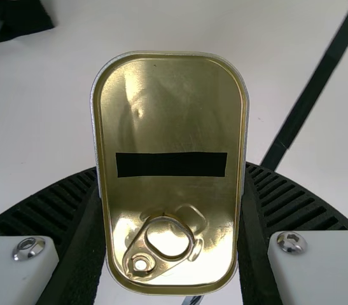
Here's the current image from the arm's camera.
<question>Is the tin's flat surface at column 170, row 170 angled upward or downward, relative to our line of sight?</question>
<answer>down</answer>
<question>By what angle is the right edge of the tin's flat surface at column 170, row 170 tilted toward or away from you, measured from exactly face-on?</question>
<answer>toward by 4°</answer>
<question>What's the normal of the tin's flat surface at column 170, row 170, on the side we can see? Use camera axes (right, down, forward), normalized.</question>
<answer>(-0.05, 0.17, -0.98)</answer>
